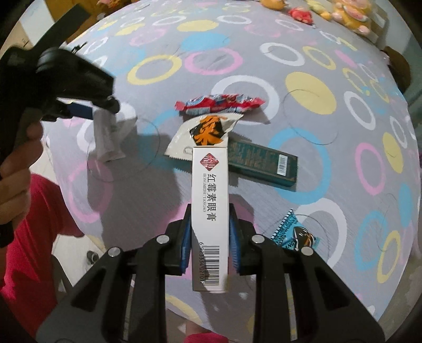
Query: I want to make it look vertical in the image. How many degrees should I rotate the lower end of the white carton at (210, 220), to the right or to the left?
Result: Turn it right by 1 degree
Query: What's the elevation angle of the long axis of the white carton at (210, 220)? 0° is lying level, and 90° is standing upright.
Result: 6 degrees
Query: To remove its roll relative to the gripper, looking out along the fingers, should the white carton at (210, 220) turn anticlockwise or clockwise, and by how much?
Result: Turn it anticlockwise by 1 degree
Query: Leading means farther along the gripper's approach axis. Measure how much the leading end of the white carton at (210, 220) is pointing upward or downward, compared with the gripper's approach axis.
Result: Up by 63 degrees
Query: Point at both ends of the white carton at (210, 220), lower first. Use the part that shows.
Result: (208, 292) and (212, 146)
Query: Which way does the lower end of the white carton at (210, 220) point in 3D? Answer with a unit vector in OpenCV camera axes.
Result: (-0.02, 0.98, -0.21)
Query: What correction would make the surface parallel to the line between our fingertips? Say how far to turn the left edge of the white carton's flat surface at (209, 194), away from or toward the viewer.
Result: Turn it away from the viewer by 2 degrees
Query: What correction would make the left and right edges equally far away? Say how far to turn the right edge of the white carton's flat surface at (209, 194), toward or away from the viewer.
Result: Turn it toward the viewer by 2 degrees
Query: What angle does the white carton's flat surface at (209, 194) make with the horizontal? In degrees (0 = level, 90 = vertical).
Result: 5 degrees
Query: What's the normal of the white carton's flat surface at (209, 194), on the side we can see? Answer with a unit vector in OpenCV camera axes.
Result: (0.04, -0.23, -0.97)
